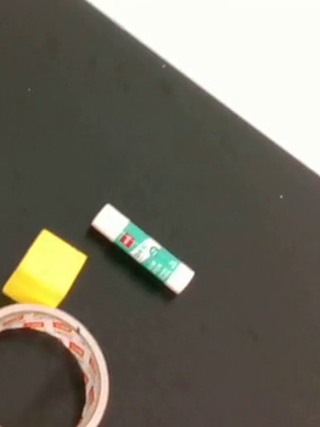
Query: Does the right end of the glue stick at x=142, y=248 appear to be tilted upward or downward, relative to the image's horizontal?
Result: Down.
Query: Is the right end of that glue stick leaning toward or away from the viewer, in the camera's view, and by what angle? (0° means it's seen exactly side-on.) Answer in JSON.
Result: {"direction": "away", "degrees": 3}
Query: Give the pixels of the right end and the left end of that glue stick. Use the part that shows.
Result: x=187, y=284 and x=99, y=213
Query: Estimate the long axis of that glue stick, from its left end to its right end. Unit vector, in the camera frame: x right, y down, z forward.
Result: [0.78, 0.62, 0.04]
